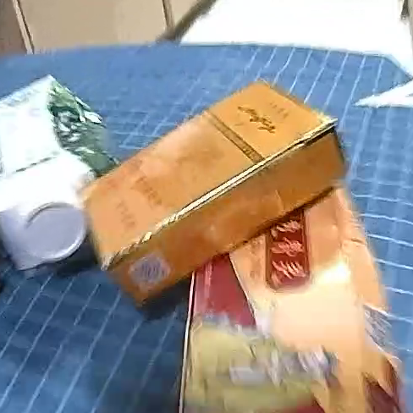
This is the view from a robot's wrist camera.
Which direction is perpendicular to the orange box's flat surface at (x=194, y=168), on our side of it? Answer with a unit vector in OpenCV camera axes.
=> (-0.38, -0.68, -0.63)
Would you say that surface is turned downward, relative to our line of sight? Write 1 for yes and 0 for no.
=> 0
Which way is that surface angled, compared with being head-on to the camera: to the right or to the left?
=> Left
